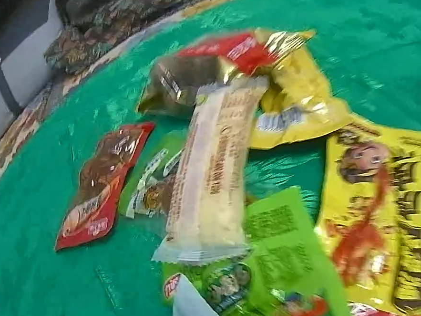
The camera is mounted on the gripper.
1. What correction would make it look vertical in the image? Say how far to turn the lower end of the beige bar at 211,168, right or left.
Turn it 10° right.
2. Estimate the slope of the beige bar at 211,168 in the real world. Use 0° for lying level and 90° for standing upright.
9°.
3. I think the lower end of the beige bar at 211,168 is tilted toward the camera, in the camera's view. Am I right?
Yes.
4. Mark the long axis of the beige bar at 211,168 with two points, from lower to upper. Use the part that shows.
200,266 and 234,72
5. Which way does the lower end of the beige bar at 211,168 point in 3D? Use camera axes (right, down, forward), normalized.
[-0.13, 0.84, -0.53]
